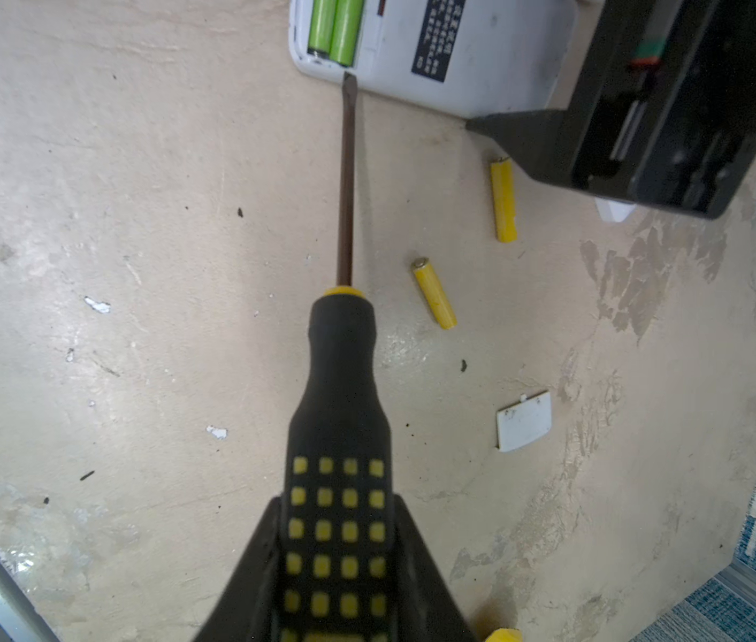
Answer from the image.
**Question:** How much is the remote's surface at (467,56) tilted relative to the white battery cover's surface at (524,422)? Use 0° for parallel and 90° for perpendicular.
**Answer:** 8°.

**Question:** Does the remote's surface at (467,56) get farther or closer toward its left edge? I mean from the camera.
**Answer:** Closer.

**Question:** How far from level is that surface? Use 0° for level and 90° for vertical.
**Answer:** 4°.

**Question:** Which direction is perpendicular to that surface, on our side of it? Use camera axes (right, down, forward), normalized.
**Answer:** [0.43, 0.37, -0.82]

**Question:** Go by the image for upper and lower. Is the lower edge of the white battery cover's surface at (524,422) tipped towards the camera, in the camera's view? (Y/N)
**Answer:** N

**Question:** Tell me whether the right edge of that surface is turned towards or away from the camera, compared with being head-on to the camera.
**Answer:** Away from the camera.

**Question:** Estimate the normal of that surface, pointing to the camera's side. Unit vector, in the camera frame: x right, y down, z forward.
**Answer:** [0.44, 0.24, -0.86]

